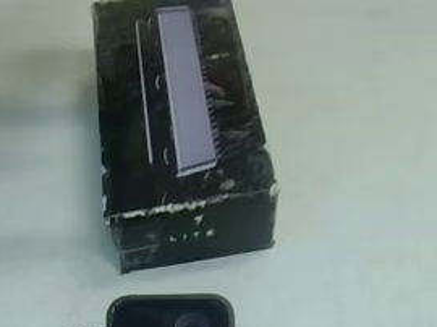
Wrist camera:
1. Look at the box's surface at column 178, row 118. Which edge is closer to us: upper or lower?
Lower.
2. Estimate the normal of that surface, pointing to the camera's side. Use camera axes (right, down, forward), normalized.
x=-0.06, y=-0.77, z=-0.64
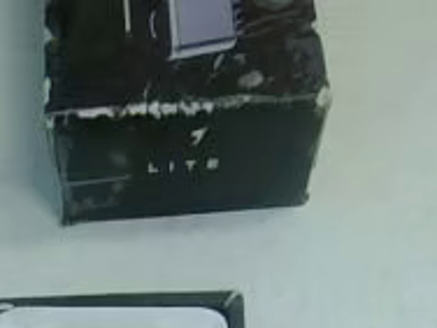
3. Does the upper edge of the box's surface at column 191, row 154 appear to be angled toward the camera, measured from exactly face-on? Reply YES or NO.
YES
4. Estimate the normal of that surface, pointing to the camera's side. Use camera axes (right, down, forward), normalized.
x=0.12, y=0.65, z=-0.75
